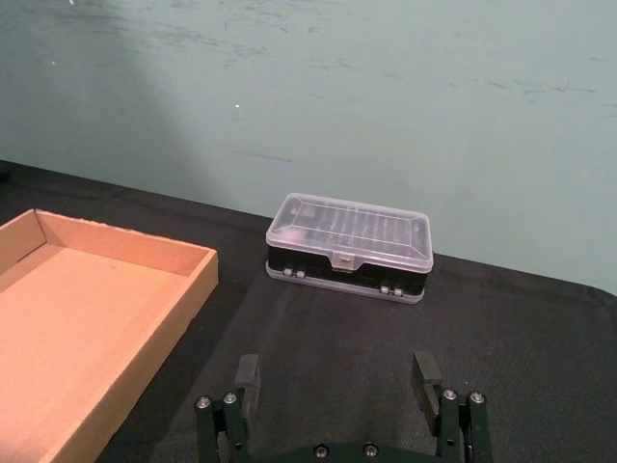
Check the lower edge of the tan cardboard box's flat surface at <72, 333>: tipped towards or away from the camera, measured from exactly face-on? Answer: Towards
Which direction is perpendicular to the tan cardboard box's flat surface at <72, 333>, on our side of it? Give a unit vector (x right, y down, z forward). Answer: (0.08, -0.83, -0.56)
